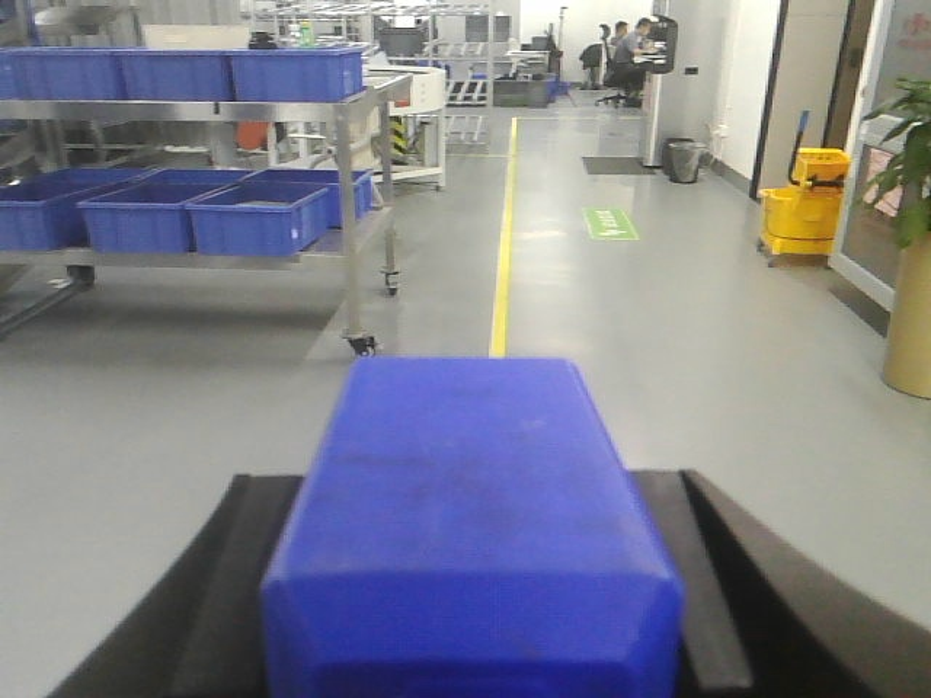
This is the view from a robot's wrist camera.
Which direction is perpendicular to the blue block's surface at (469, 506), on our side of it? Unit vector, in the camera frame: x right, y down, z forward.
[-0.01, -0.90, -0.43]

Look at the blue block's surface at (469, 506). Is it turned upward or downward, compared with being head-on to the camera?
up

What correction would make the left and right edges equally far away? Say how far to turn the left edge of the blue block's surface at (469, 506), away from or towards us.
turn it 1° towards us

